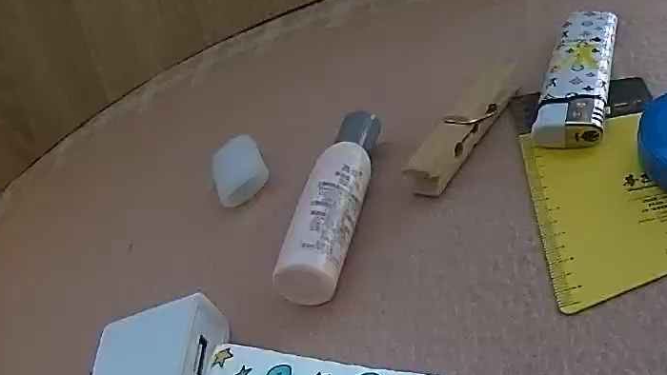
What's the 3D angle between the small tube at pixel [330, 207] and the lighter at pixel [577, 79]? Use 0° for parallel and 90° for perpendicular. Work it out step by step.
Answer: Ends: upper [367, 112]; lower [300, 305]
Axis, lower to upper (right, down, forward): (0.24, -0.71, 0.67)
Other ends: upper [594, 8]; lower [562, 151]
Other axis, lower to upper: (0.31, -0.72, 0.62)
Result: 4 degrees
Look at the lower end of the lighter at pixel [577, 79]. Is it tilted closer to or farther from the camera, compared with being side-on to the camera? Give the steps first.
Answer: Ends: lower [562, 151]; upper [594, 8]
Axis, upper to lower (right, down, forward): (-0.31, 0.72, -0.62)
Result: Closer
